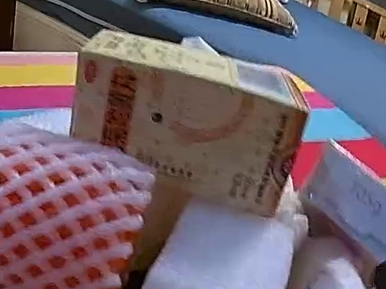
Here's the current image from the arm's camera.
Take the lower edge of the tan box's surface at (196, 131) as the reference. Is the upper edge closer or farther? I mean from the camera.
closer

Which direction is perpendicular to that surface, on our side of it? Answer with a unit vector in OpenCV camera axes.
(0.00, 0.33, -0.94)

